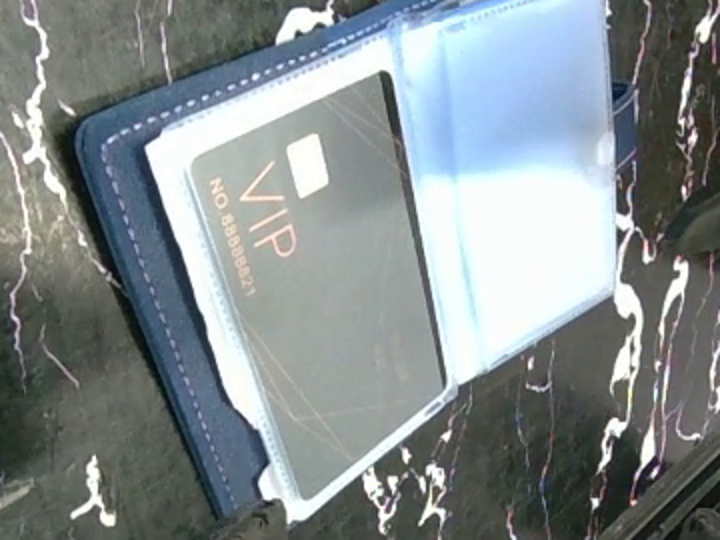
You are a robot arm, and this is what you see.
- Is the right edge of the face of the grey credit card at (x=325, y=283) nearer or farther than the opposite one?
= Farther
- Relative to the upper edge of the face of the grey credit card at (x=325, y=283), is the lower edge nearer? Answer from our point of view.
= No
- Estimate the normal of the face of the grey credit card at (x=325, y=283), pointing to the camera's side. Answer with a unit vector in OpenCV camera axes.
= [0.69, 0.20, -0.70]
